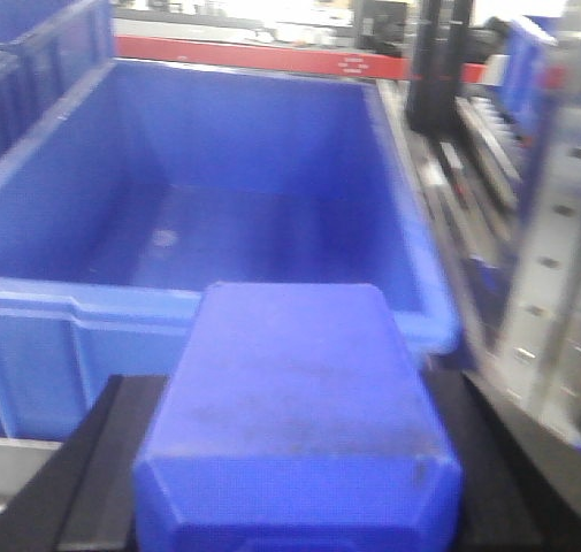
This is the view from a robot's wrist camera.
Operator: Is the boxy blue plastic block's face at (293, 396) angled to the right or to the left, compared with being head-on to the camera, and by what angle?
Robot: Right by 4°
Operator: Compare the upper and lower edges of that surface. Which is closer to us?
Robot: Lower
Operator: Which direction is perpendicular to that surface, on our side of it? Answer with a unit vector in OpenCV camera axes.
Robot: [0.04, -0.93, -0.37]
